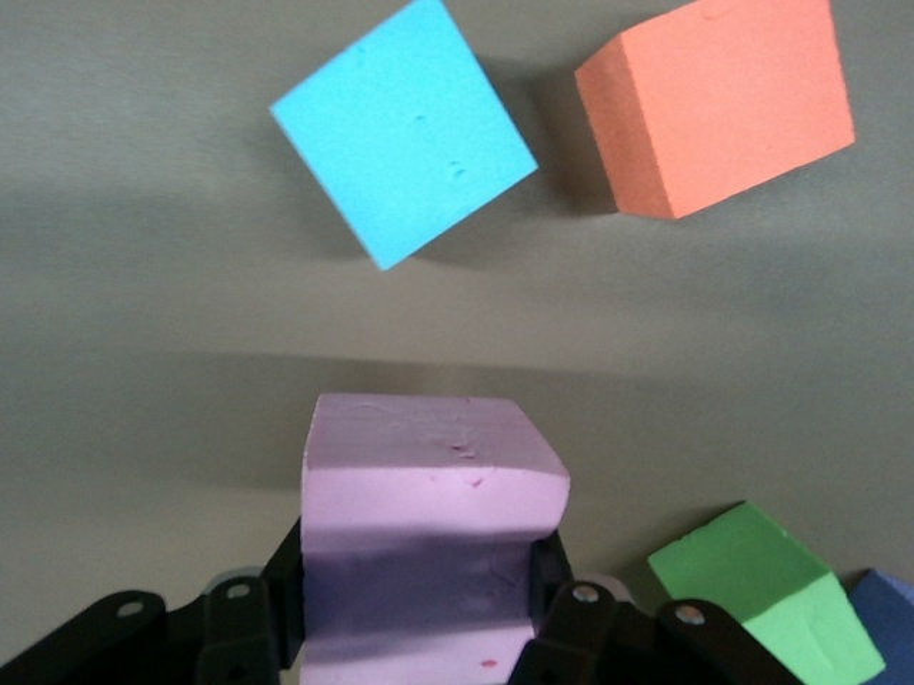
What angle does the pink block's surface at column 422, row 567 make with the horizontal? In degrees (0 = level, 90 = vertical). 7°
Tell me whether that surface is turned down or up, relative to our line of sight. down
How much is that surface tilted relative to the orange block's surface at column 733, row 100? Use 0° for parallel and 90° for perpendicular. 7°
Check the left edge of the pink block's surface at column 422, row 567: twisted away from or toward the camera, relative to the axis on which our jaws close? toward
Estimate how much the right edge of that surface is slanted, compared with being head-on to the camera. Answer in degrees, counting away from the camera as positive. 6
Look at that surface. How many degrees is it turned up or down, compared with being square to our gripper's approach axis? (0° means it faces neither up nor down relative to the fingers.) down by 8°
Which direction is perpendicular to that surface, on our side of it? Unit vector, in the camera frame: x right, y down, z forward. [0.15, 0.20, -0.97]
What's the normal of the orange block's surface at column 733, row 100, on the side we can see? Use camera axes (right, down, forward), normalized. [0.03, 0.26, -0.97]
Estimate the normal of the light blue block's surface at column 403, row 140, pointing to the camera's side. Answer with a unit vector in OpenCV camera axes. [0.04, 0.24, -0.97]
